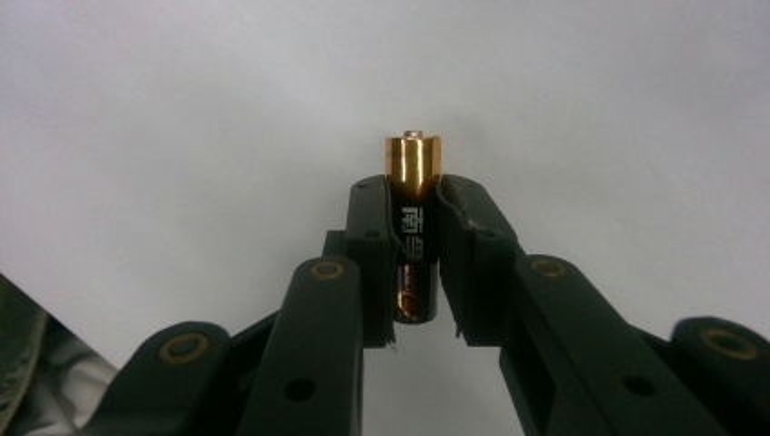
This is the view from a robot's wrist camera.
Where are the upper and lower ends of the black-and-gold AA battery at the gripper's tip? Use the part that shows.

(416, 131) and (417, 322)

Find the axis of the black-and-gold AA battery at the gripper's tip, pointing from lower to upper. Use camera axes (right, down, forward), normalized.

[-0.02, -0.97, -0.23]

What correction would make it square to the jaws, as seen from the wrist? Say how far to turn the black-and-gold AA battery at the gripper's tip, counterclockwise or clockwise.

turn it 2° clockwise

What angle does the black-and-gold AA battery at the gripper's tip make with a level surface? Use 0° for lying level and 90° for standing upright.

5°

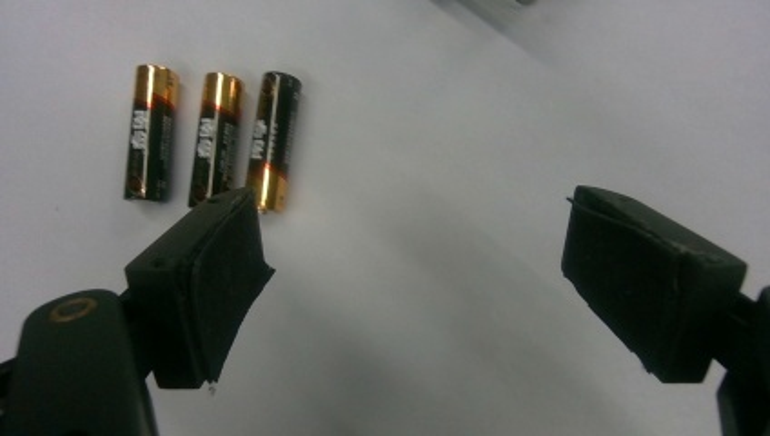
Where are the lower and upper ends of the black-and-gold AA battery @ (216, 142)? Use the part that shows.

(206, 208) and (226, 74)

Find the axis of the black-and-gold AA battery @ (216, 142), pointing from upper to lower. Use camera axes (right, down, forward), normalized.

[-0.11, 0.99, -0.06]

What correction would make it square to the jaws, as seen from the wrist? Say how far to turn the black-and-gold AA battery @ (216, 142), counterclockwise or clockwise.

turn it 7° counterclockwise

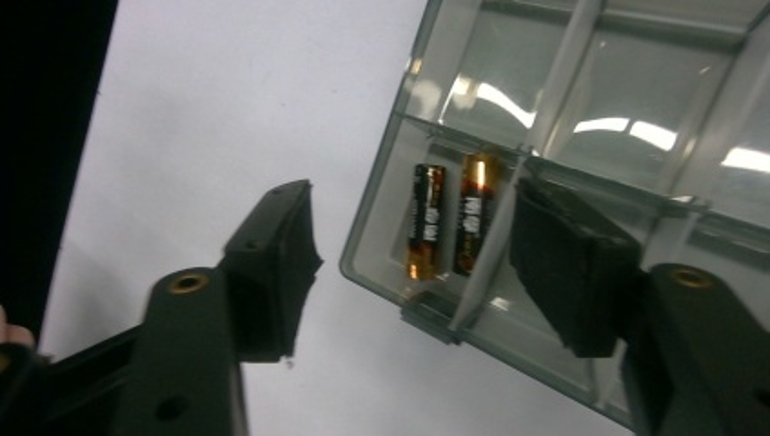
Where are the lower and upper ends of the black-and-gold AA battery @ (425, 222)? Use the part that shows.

(420, 279) and (429, 165)

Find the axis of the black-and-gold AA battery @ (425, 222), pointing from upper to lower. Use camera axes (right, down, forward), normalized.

[-0.06, 0.99, 0.09]

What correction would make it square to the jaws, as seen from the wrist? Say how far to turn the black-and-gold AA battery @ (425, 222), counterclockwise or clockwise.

turn it 3° counterclockwise

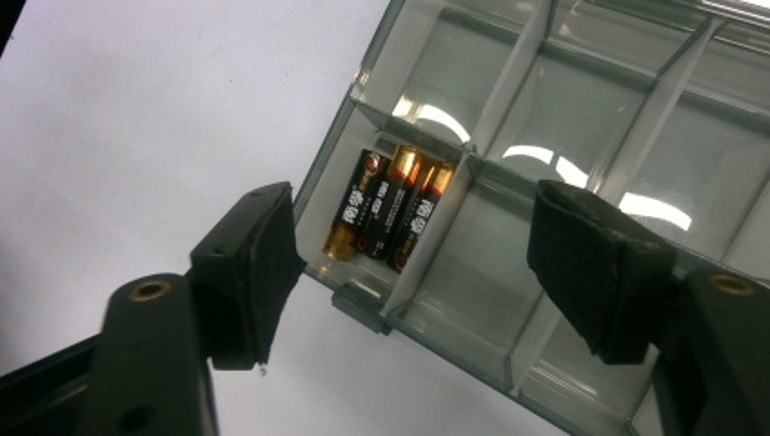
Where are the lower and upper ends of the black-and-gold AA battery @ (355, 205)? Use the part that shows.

(334, 257) and (375, 153)

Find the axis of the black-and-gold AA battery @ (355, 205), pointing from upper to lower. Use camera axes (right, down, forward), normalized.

[-0.37, 0.92, 0.07]

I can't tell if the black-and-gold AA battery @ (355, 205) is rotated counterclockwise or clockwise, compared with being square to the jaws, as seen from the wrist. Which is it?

clockwise

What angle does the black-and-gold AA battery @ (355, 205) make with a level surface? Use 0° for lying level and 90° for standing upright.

2°

